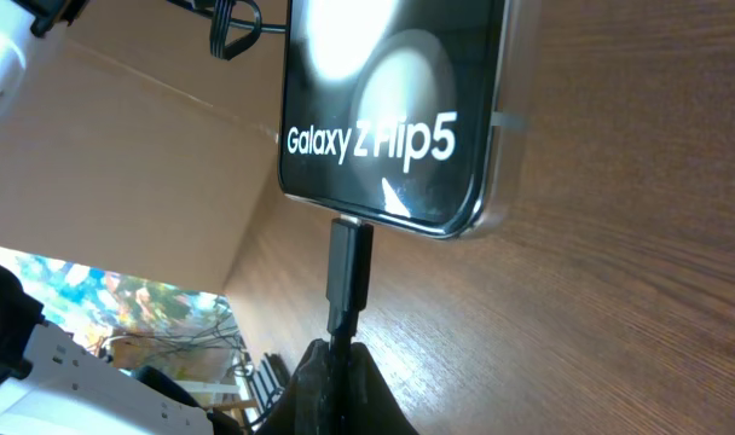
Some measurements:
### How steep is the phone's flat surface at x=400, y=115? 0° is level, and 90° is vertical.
17 degrees

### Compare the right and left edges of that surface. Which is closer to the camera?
right

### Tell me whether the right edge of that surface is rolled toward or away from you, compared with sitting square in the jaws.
toward

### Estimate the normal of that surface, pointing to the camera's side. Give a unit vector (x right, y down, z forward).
(-0.78, 0.01, -0.62)

